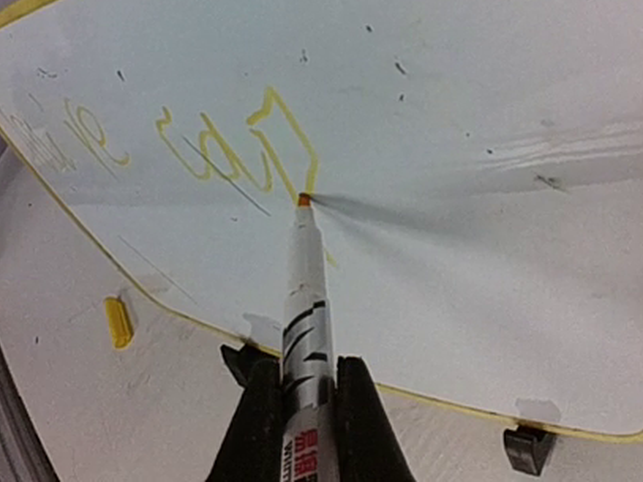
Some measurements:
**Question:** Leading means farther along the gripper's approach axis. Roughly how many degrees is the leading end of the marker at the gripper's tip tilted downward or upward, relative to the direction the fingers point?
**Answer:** 4 deg down

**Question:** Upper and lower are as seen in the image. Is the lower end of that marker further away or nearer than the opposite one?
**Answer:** Nearer

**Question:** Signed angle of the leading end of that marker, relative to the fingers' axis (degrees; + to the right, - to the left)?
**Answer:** -1

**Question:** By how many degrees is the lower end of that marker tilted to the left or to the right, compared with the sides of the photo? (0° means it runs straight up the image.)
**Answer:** 1 deg right

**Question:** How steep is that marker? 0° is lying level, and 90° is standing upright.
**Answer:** 26 deg

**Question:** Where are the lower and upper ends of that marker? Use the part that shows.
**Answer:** column 311, row 481 and column 305, row 193

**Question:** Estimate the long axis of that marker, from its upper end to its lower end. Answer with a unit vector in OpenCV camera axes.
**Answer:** (0.03, 0.60, -0.80)

